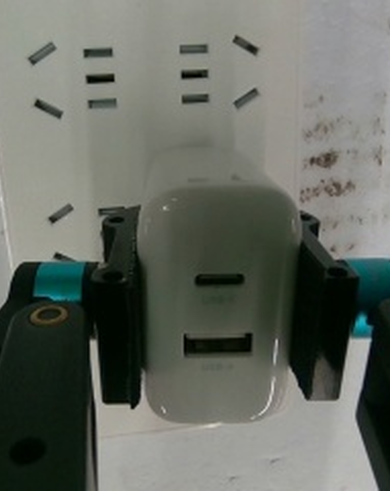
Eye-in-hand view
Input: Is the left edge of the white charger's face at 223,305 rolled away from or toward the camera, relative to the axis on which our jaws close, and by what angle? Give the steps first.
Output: Normal (right, down, forward): x=0.09, y=0.31, z=-0.95
Line between the fingertips: x=1.00, y=0.01, z=0.08
Result: toward by 1°
